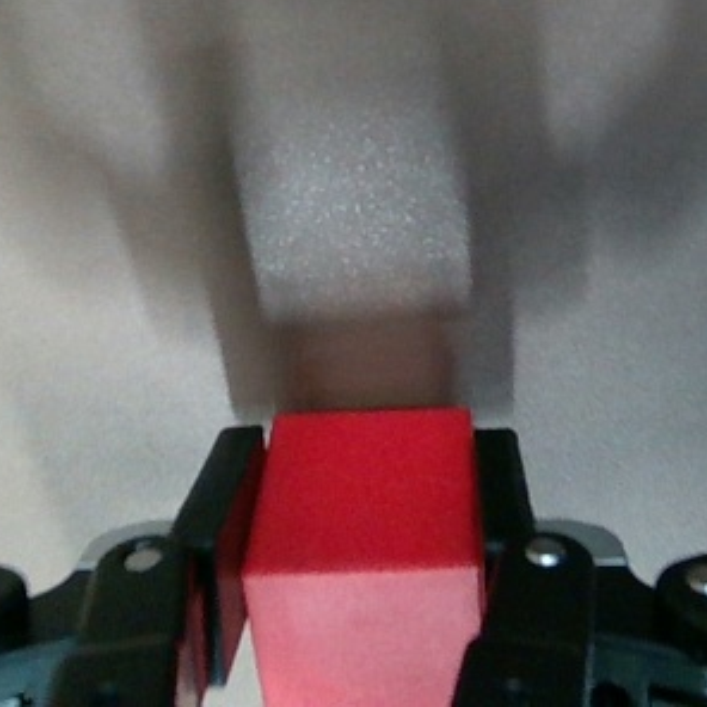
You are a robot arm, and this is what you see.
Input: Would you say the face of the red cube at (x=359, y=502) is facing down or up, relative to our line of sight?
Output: Up
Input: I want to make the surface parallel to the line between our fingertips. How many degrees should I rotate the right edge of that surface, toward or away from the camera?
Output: Turn it 3° away from the camera
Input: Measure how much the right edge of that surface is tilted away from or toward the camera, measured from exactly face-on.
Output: 8° toward the camera
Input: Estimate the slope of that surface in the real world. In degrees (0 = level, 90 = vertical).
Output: 85°
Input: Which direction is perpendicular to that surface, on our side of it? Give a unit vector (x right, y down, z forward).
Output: x=-0.10, y=-0.81, z=-0.58
